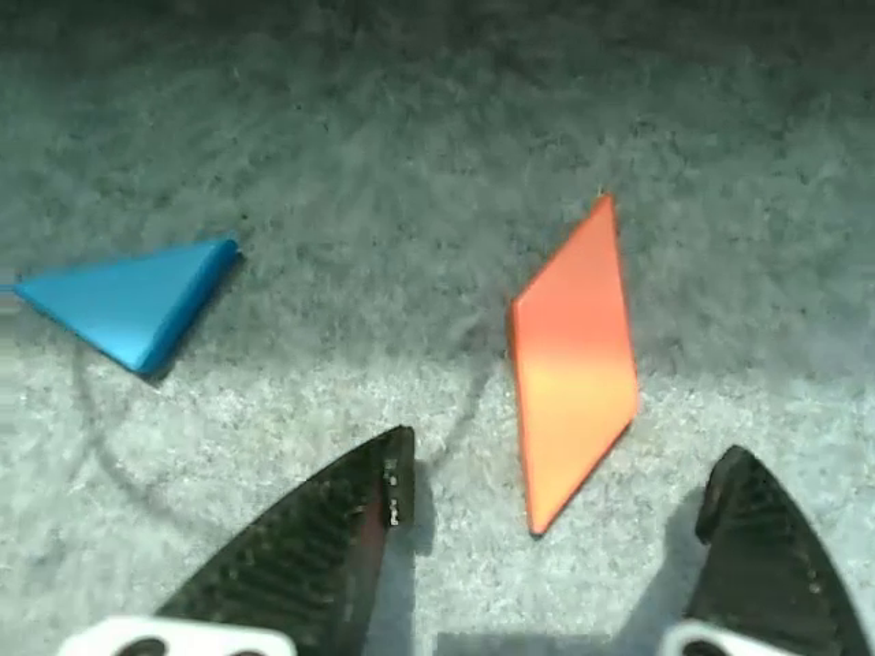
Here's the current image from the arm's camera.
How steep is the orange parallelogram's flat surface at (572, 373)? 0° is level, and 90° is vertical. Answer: 0 deg
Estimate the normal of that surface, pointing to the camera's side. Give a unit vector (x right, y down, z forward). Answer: [0.00, -0.17, -0.99]
